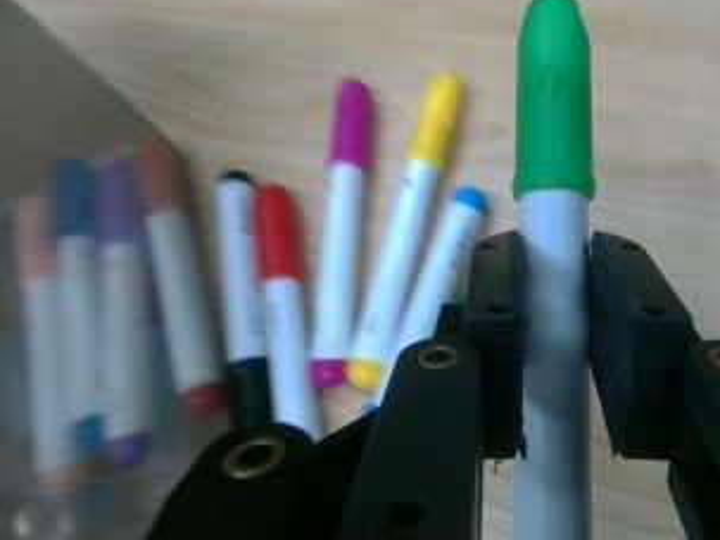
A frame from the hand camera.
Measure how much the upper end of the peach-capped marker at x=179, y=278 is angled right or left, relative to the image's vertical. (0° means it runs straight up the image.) left by 12 deg
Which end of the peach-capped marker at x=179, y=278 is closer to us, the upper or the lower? the lower end
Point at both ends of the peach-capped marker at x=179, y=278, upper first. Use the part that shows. x=150, y=139 and x=207, y=413
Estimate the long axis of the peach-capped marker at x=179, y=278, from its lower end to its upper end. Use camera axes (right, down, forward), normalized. [-0.30, -0.84, 0.45]
